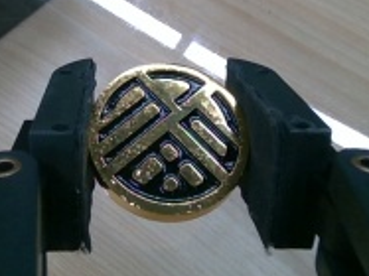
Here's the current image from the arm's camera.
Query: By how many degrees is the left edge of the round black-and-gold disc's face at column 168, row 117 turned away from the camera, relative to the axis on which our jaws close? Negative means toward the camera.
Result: 1
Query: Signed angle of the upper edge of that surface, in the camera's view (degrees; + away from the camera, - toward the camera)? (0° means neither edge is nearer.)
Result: 24
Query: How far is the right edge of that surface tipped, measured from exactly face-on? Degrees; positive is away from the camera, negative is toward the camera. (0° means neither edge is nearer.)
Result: 5
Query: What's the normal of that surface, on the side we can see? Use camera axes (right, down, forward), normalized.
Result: (0.11, -0.37, -0.92)
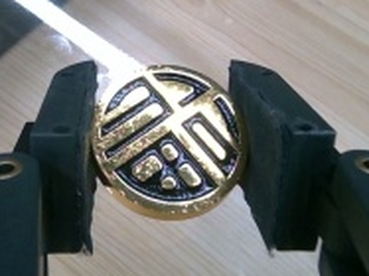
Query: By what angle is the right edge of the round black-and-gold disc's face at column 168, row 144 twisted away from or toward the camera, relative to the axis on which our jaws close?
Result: 3° away
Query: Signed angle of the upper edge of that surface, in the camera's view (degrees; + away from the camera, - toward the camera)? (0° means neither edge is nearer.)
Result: 16
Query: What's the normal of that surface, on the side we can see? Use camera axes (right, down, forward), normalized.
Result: (0.18, -0.30, -0.94)
